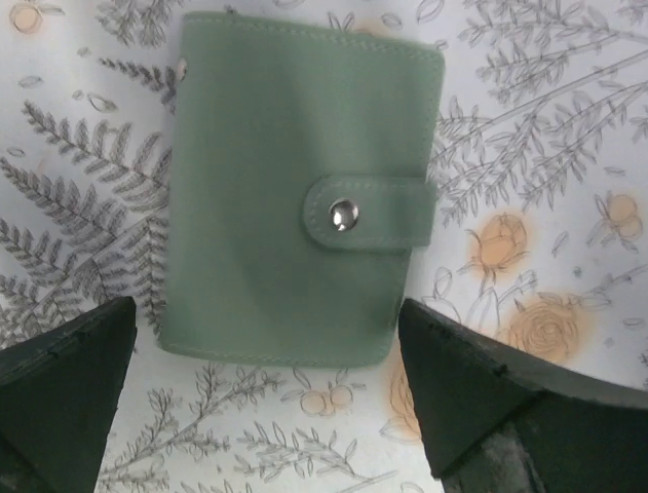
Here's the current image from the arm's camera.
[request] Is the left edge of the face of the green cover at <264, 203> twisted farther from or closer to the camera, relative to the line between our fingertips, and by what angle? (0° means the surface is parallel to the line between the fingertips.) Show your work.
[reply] Normal (right, down, forward): (0.15, 0.19, -0.97)
Line between the fingertips: (0.99, 0.00, 0.12)
Result: closer to the camera by 2 deg
